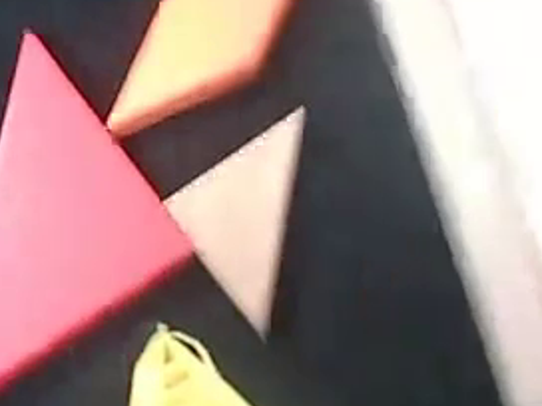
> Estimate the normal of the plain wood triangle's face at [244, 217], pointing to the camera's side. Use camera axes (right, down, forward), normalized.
x=-0.06, y=-0.25, z=-0.97
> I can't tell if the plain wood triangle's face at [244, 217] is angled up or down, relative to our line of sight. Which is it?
up
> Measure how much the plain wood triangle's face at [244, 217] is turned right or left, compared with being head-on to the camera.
left by 5°
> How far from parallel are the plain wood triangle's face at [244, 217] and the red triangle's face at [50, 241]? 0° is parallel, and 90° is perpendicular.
1°
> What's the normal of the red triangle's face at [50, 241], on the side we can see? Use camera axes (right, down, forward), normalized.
x=-0.04, y=-0.27, z=-0.96
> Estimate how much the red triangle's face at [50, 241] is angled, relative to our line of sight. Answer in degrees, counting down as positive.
-14
